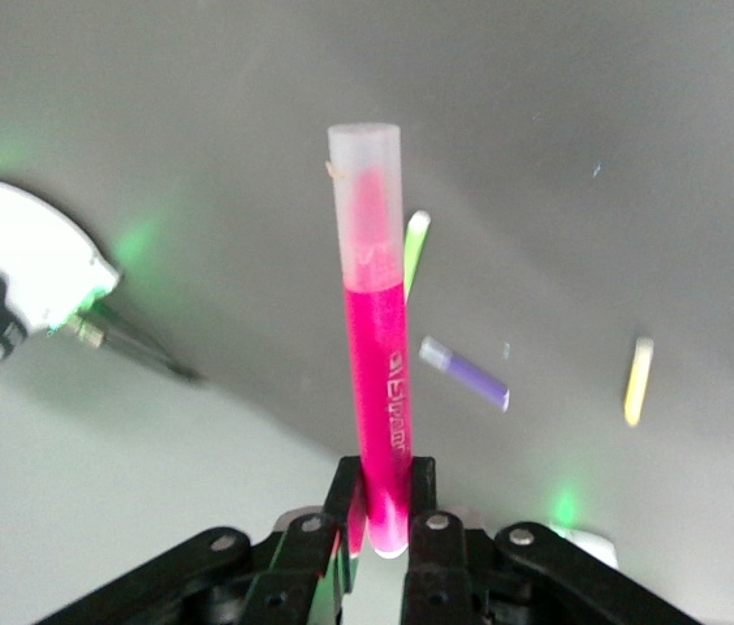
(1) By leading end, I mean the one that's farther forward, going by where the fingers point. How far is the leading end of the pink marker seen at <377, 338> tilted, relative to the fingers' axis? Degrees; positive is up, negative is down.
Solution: -66
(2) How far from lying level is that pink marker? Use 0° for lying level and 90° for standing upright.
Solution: 22 degrees
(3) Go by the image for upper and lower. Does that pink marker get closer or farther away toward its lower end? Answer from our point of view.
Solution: farther away
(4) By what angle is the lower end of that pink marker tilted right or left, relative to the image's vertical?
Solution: 5 degrees right
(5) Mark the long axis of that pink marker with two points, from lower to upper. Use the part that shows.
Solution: <395, 556> and <360, 124>
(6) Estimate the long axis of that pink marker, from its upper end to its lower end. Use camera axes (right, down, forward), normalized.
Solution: x=0.08, y=0.88, z=0.47
